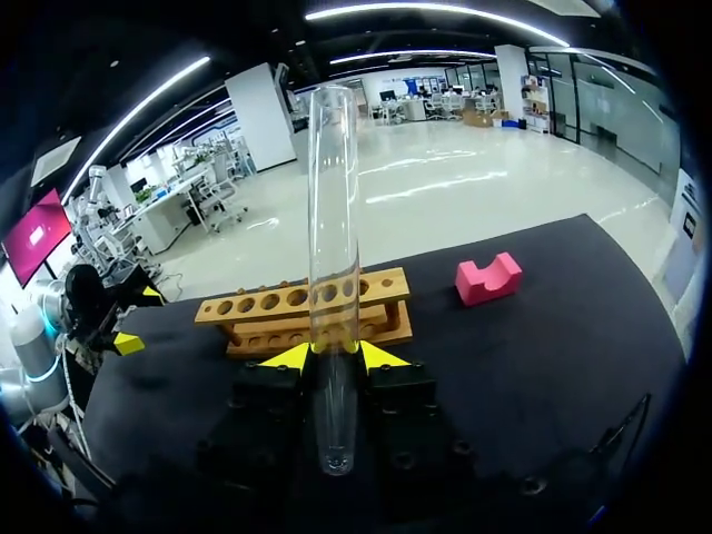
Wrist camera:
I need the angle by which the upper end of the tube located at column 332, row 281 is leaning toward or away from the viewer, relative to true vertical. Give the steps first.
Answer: Ends: upper column 333, row 86; lower column 336, row 474
Axis, lower to upper (right, down, forward): [0.00, -1.00, -0.07]
Up: [-0.19, -0.75, -0.63]
Result: 32 degrees away from the viewer
